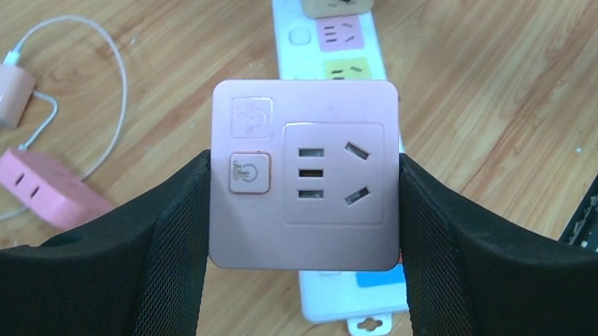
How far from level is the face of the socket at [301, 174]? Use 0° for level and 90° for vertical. 14 degrees.
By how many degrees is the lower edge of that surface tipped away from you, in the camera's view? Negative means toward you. -6
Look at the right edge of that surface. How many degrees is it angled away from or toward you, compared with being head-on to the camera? Toward by 1 degree.
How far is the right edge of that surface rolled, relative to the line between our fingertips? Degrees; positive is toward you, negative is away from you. 0
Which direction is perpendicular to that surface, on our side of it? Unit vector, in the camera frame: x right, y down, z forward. [-0.02, -0.12, -0.99]
